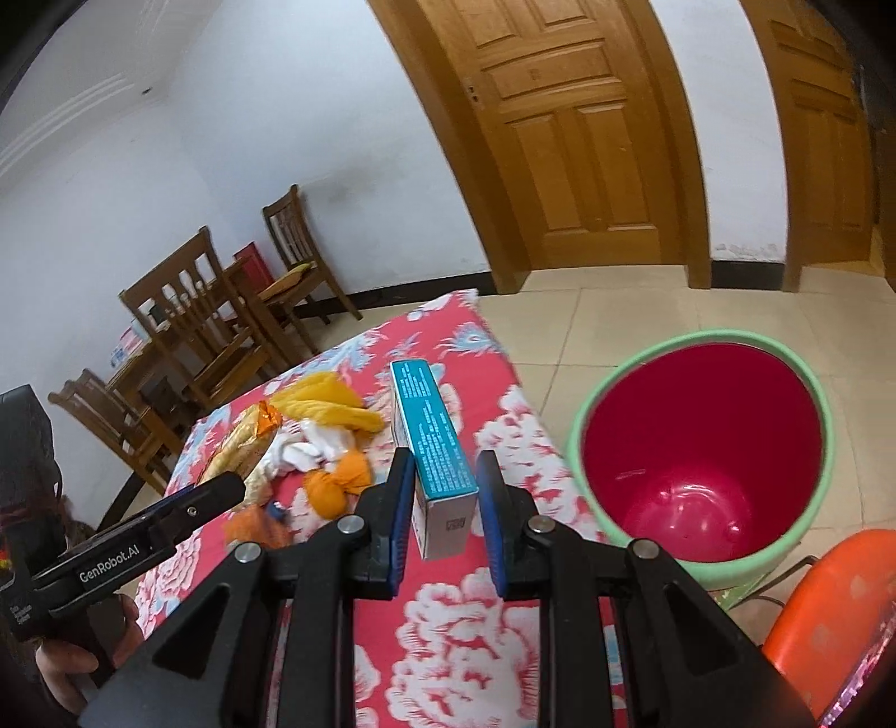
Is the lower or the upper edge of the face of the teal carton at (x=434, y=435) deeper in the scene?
upper

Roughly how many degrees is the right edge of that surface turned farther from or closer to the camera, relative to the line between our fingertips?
0°

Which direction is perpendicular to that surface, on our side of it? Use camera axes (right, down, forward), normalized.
x=0.01, y=-0.82, z=-0.57

